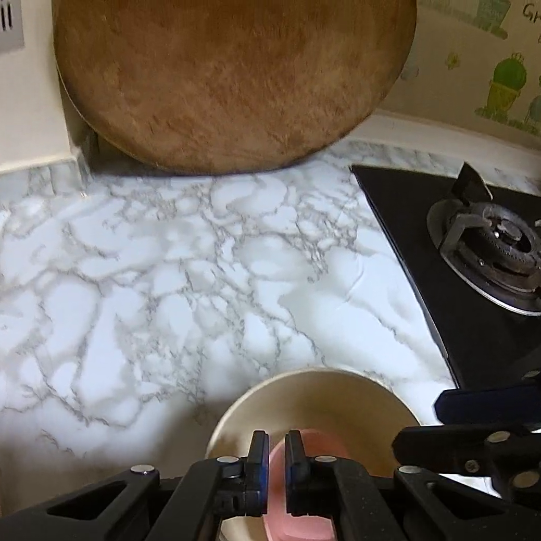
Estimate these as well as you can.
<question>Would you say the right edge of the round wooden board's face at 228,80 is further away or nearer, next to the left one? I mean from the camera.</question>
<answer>Further away</answer>
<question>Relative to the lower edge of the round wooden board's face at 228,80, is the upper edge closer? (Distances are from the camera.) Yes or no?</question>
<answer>Yes</answer>
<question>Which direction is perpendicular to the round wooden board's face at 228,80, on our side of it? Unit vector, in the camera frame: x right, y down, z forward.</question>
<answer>(0.26, 0.74, -0.62)</answer>
